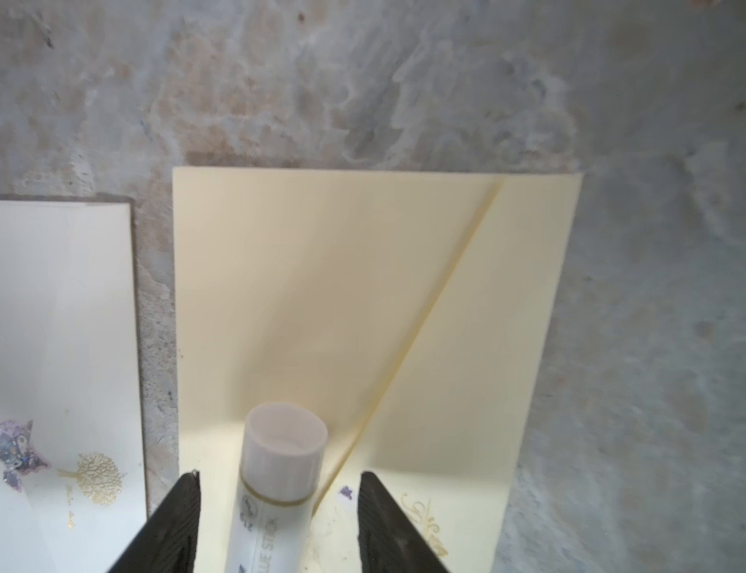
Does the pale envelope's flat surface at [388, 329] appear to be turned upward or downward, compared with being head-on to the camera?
Down.
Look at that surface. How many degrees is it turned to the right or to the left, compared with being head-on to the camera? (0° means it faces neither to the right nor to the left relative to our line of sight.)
7 degrees right.
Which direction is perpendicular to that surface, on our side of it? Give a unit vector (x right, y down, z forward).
[0.09, 0.14, -0.99]
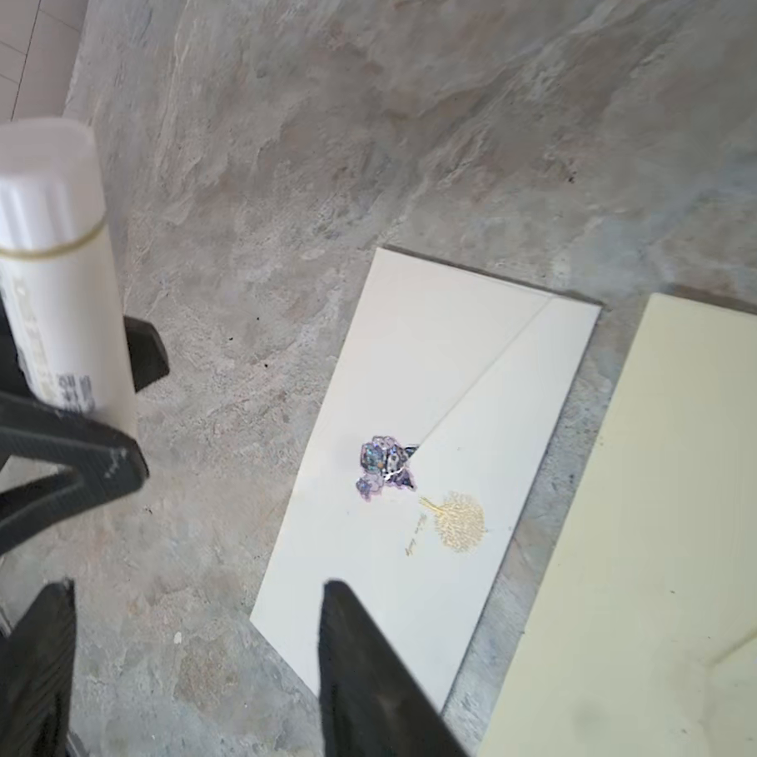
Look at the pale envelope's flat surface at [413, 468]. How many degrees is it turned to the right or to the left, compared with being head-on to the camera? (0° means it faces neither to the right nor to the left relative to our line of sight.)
28 degrees left.
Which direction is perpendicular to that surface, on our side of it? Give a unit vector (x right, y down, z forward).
[-0.51, -0.09, -0.85]
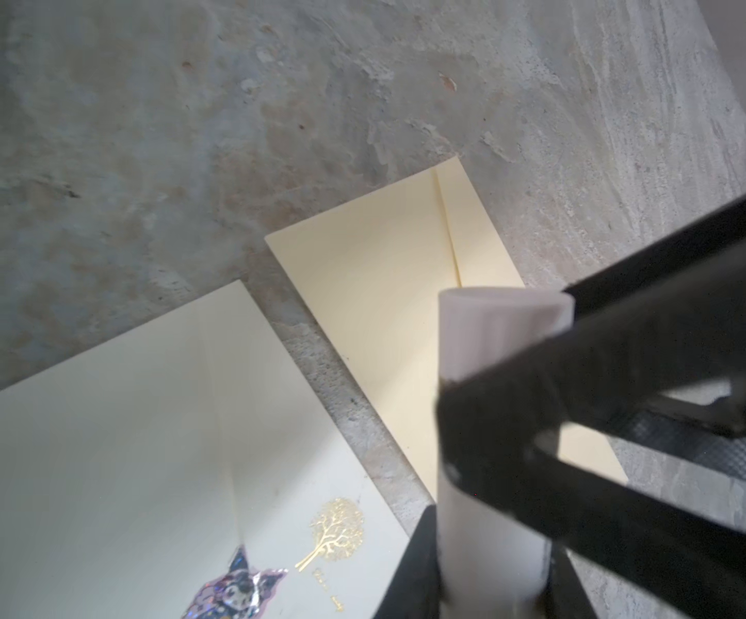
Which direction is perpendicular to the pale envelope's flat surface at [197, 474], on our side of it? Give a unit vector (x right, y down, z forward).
[0.19, -0.15, -0.97]
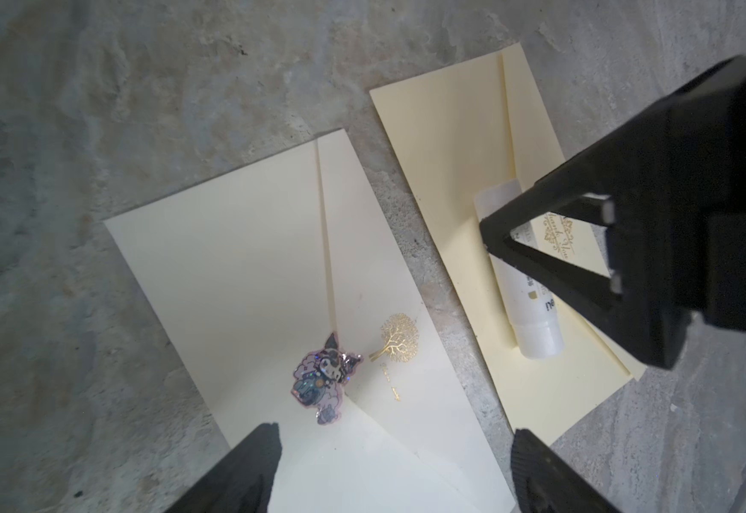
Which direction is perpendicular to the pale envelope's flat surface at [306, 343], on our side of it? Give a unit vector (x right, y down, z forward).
[0.20, -0.07, -0.98]
